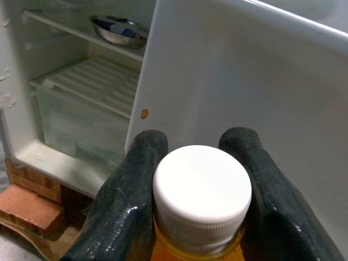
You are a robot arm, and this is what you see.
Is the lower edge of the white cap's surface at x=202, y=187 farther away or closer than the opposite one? Closer
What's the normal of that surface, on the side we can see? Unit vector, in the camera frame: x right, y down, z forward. x=0.01, y=-0.75, z=-0.67
